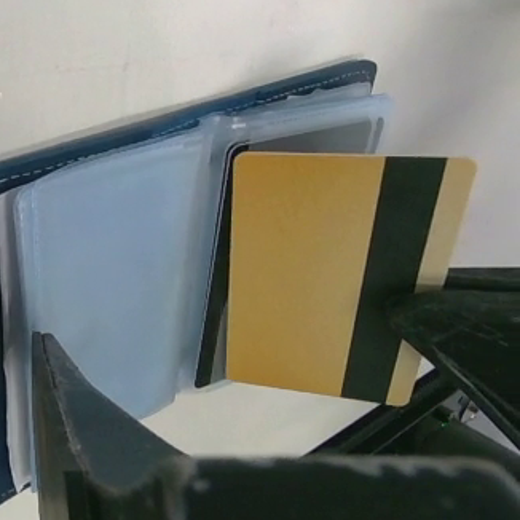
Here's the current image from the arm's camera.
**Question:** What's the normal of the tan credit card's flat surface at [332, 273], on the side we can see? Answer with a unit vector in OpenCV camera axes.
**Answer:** (-0.09, 0.42, -0.90)

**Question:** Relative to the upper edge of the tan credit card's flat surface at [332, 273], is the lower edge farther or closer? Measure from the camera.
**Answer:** farther

